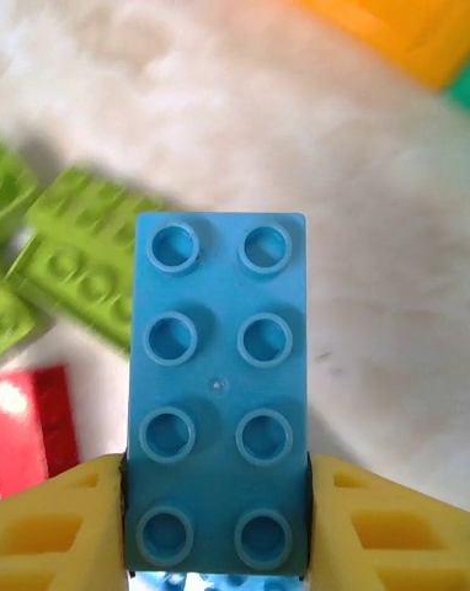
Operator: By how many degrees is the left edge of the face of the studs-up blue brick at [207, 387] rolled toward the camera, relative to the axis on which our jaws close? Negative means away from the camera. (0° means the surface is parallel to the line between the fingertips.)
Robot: -2
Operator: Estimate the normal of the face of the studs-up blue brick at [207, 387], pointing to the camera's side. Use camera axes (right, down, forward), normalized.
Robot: (0.01, -0.14, -0.99)
